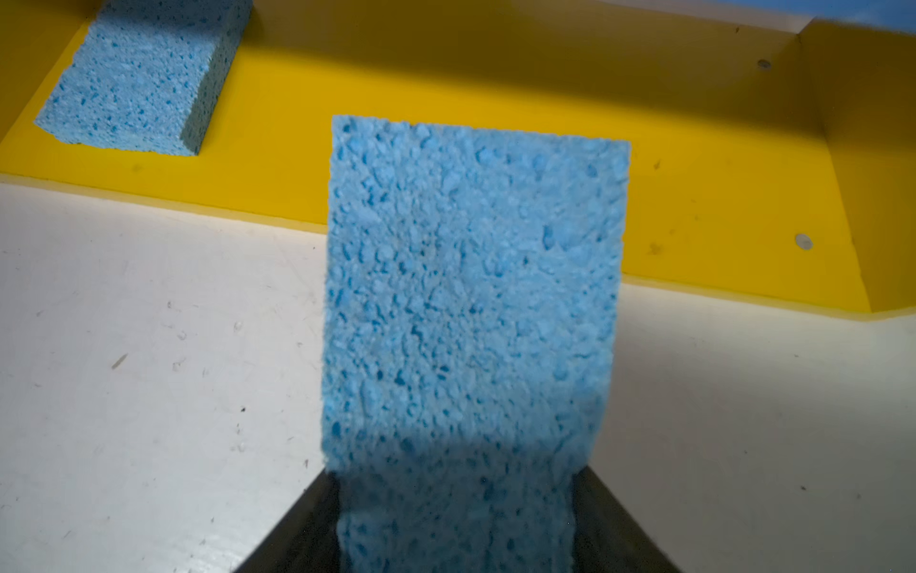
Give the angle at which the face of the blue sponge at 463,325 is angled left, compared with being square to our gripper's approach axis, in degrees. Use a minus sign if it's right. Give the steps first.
Normal (right, down, forward): [0.00, -0.01, -1.00]
Fingers: [-0.01, -0.46, 0.89]
Result: 1

